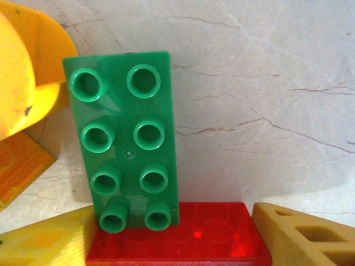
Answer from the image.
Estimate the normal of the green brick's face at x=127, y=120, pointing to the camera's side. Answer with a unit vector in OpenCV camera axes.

(0.07, 0.34, -0.94)

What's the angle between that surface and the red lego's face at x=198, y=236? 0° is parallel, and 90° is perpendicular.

87°

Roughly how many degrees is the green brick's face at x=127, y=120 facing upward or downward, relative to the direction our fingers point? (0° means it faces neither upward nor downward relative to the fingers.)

Upward by 6°

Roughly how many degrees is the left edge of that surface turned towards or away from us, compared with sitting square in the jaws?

Towards us by 4°

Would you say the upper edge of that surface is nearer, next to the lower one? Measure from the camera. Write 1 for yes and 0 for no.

1

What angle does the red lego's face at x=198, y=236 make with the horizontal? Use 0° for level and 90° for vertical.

87°

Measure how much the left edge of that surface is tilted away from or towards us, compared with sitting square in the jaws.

Towards us by 3°

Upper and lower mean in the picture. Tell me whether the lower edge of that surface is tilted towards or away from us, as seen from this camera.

Towards us

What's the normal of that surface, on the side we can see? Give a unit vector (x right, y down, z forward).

(0.04, -0.96, -0.29)

